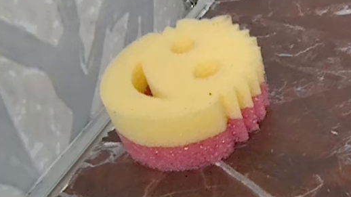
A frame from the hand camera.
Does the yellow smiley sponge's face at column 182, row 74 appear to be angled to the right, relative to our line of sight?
nope
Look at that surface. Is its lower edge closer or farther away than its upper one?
closer
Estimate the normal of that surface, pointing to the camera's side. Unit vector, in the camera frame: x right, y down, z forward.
(-0.27, -0.74, -0.61)
